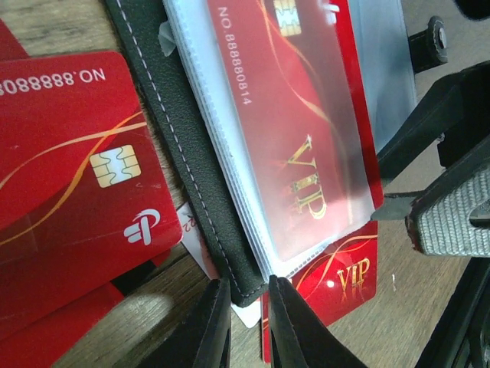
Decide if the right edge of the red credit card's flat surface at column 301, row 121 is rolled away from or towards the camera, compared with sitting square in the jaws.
Away.

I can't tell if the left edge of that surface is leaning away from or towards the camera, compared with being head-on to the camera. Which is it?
Towards.

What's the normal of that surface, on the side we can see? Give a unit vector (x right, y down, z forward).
[0.53, 0.07, -0.84]

